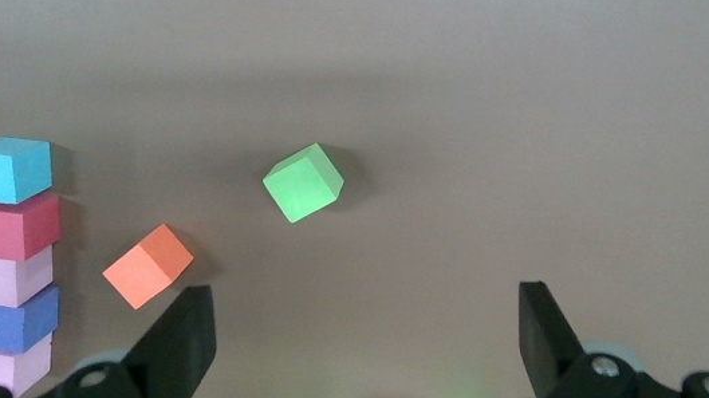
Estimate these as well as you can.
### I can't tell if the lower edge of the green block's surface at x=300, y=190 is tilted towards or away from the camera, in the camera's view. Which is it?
away

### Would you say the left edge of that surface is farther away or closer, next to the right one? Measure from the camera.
farther away

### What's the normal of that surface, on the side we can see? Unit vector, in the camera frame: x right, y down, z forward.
(-0.13, 0.36, -0.92)

